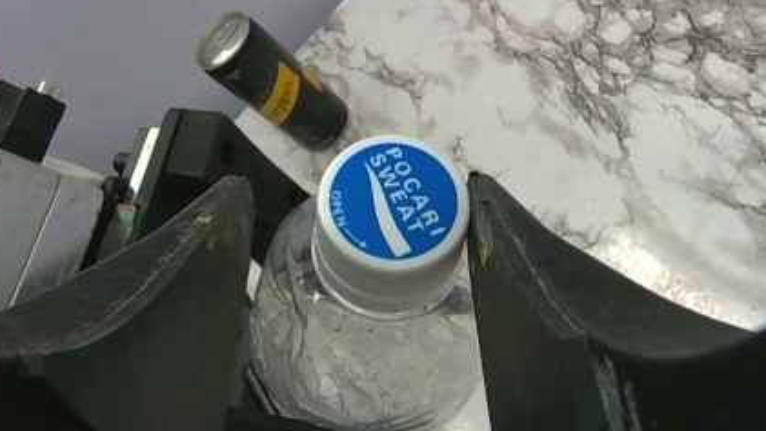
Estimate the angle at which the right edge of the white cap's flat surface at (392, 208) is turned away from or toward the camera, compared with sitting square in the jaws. 4° away
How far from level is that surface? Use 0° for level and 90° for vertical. 36°
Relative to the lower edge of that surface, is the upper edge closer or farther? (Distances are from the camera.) farther
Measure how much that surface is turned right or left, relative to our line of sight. 4° right
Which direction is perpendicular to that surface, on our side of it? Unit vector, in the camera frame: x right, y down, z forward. [0.06, -0.45, -0.89]
